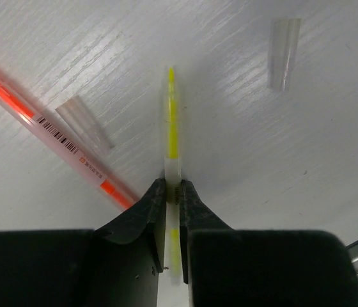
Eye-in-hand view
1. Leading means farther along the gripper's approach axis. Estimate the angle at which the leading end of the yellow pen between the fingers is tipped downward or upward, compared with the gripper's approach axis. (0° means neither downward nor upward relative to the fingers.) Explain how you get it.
Ends: upper (170,67); lower (175,280)
Axis, lower to upper (right, down, forward): x=-0.02, y=-0.94, z=-0.33
Fingers: x=0.01, y=-0.77, z=0.64
Result: Up by 59 degrees
